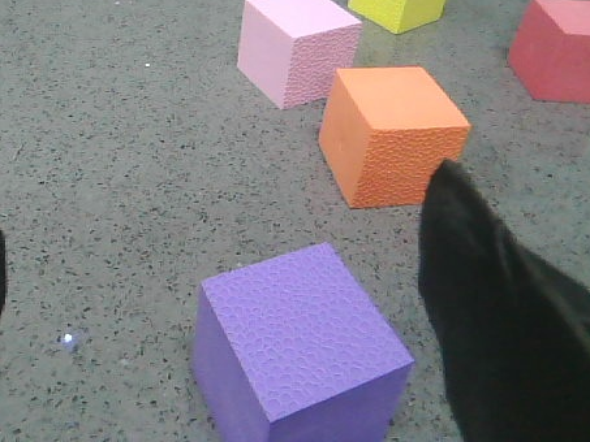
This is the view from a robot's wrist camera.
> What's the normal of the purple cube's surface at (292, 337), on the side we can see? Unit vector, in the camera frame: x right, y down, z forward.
x=0.16, y=-0.69, z=-0.70
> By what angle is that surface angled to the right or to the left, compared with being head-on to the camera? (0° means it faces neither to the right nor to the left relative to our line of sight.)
11° right
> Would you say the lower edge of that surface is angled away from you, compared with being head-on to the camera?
no
